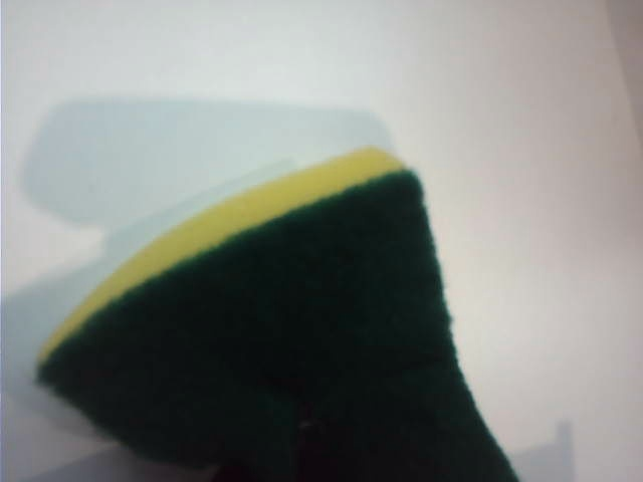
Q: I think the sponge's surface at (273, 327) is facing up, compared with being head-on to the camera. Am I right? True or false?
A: False
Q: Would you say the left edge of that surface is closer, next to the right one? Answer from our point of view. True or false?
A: True
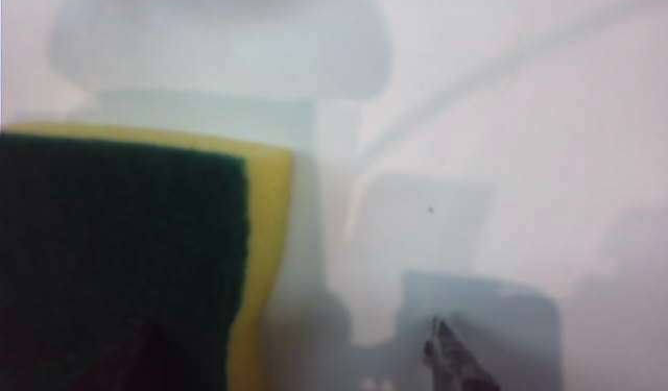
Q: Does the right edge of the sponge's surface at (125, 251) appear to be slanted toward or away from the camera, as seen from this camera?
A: Toward
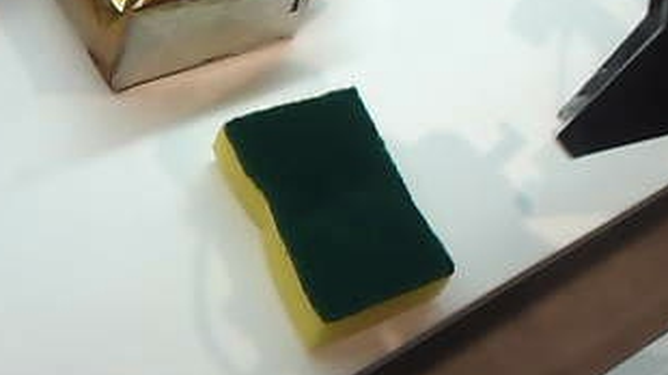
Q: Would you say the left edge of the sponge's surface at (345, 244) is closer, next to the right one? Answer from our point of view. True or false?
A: True
